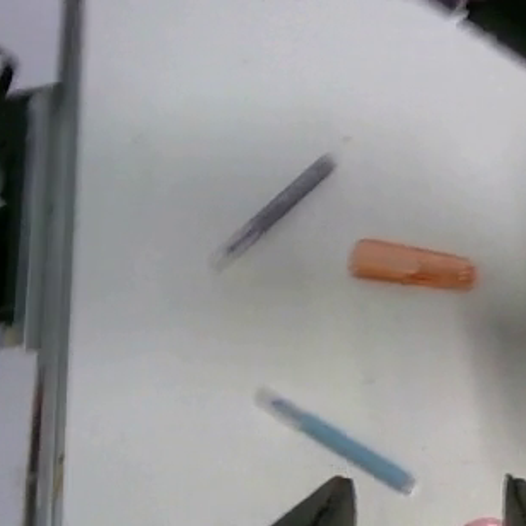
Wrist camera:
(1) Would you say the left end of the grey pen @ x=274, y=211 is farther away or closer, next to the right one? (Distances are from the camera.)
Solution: Closer.
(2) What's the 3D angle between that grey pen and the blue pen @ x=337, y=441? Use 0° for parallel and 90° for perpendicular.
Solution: 78°.
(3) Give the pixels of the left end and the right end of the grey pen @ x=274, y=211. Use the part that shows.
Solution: x=214, y=266 and x=333, y=157
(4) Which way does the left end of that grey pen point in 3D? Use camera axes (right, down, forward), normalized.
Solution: [-0.72, 0.68, -0.11]
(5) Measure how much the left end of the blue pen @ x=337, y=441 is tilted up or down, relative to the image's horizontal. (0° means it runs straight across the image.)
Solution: Up by 31°.
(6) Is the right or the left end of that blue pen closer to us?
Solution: The right end.
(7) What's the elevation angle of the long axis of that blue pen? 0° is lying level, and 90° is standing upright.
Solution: 3°.
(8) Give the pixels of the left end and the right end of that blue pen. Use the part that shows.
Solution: x=257, y=393 and x=414, y=487
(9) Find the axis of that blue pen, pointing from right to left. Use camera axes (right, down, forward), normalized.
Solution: [-0.73, -0.37, 0.58]
